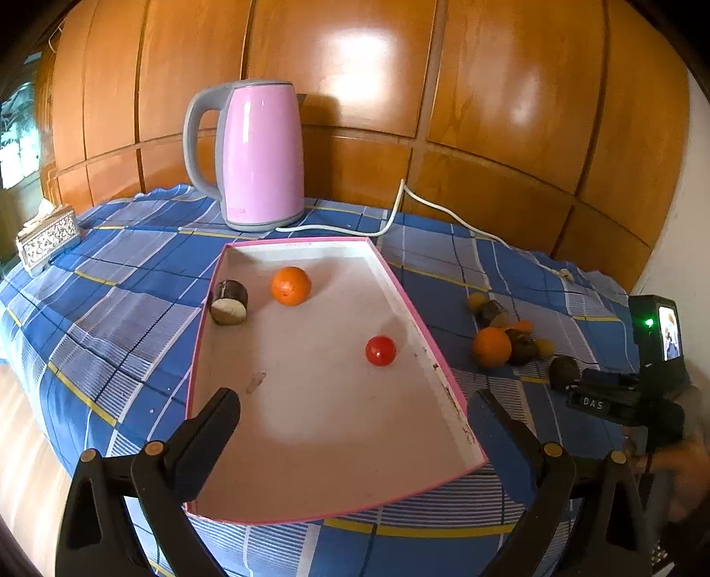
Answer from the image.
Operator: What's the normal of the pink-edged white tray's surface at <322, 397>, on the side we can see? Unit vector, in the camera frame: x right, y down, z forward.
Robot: (0.11, -0.80, -0.59)
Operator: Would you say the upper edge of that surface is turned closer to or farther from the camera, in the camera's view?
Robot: farther
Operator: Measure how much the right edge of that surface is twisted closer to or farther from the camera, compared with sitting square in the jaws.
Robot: 5 deg farther
